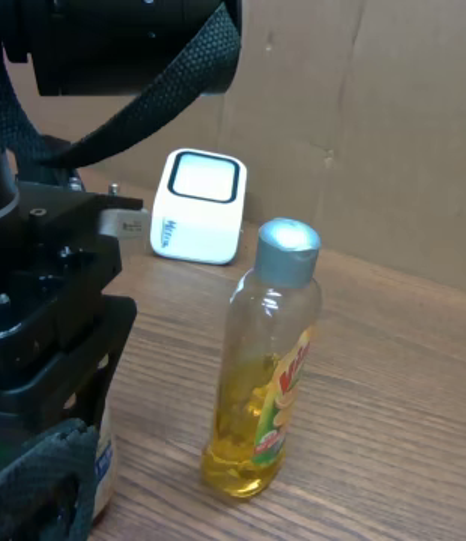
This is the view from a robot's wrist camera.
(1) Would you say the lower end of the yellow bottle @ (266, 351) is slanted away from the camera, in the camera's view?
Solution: Yes
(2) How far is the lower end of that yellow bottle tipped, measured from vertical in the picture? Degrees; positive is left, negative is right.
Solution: 13
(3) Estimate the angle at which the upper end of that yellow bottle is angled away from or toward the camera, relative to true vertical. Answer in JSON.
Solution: {"direction": "away", "degrees": 6}
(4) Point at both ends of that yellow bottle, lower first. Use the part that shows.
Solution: (234, 496) and (295, 220)
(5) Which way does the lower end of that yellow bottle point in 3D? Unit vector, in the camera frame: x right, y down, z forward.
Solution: x=-0.16, y=0.91, z=0.38
